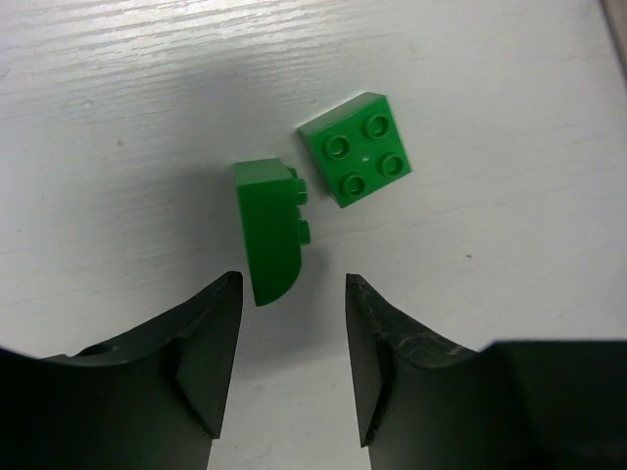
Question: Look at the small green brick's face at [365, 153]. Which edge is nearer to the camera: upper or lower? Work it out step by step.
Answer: Normal (right, down, forward): (0.23, 0.40, -0.89)
Result: Upper

